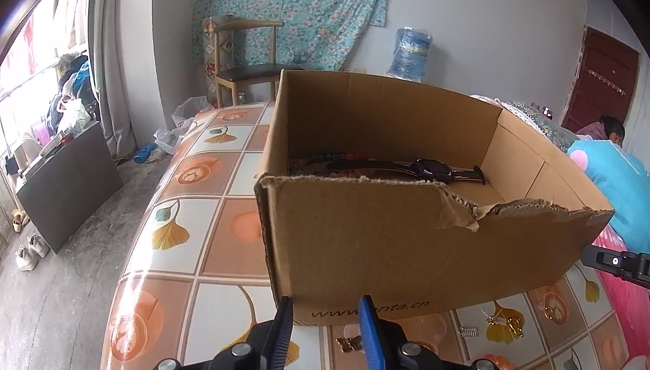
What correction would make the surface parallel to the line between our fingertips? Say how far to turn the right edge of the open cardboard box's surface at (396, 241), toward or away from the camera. turn it toward the camera by 5°
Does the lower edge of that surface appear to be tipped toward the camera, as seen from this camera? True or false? false
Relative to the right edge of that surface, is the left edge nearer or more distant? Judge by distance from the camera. nearer
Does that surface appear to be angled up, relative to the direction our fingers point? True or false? false
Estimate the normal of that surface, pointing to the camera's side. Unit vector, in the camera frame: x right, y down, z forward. (0.09, 0.58, -0.81)
